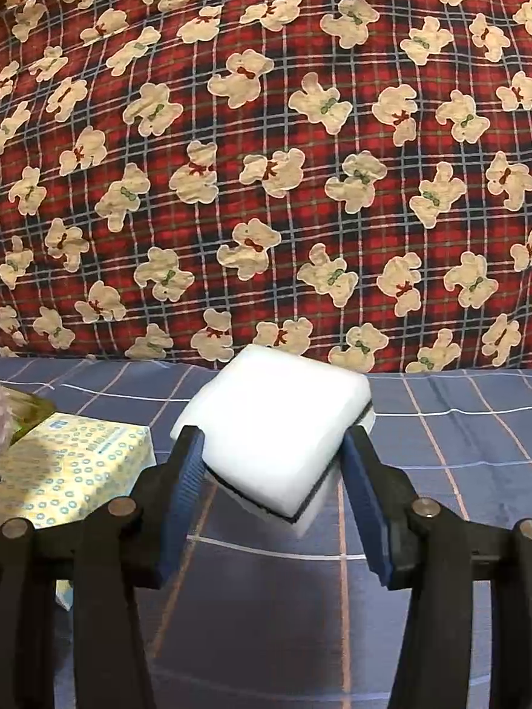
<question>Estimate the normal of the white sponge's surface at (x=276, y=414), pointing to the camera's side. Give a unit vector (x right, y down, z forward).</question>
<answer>(-0.25, -0.71, -0.66)</answer>
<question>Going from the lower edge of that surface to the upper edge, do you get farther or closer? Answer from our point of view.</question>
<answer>farther</answer>
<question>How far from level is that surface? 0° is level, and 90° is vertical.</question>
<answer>26 degrees</answer>
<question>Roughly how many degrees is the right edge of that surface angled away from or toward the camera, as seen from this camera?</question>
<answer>toward by 16 degrees</answer>
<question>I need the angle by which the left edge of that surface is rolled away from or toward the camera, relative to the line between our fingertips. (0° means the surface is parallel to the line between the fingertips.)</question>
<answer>away by 14 degrees</answer>
